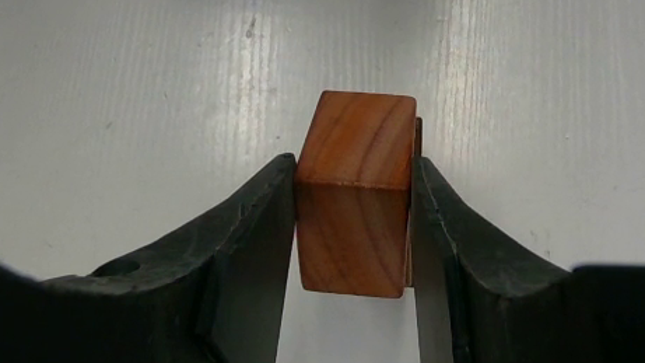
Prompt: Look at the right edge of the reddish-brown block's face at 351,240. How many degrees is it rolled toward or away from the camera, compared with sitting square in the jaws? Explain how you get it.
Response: Normal (right, down, forward): x=-0.15, y=0.65, z=-0.74
Line between the fingertips: x=0.99, y=0.01, z=-0.10
Result: 4 deg toward

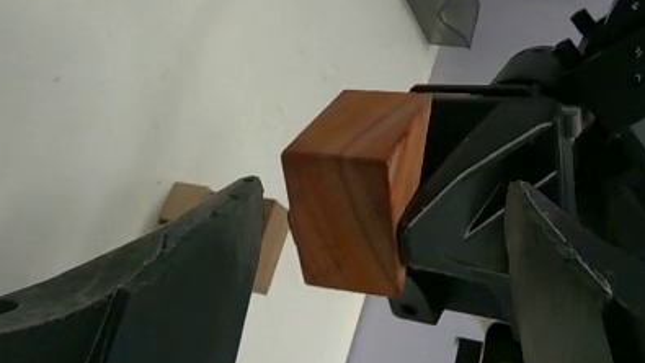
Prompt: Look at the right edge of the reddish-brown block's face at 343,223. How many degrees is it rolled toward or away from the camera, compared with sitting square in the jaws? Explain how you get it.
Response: Normal (right, down, forward): x=-0.38, y=0.45, z=-0.81
Line between the fingertips: x=0.99, y=0.01, z=-0.14
Result: 15 deg toward

